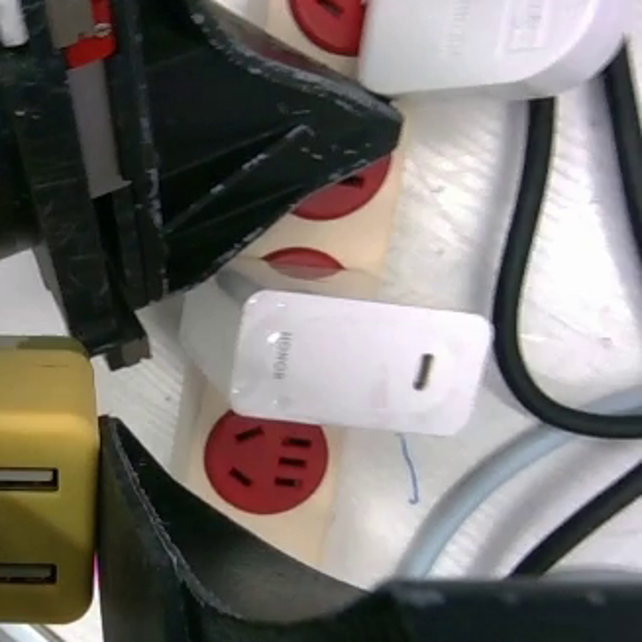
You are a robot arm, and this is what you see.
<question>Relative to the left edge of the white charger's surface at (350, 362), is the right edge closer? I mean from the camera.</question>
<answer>No.</answer>
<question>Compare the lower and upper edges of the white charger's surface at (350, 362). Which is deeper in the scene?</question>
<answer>Lower.</answer>
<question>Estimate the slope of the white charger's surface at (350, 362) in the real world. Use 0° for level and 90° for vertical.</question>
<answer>20 deg.</answer>
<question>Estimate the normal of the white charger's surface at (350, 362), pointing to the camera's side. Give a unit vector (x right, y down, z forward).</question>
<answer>[0.30, 0.28, -0.91]</answer>
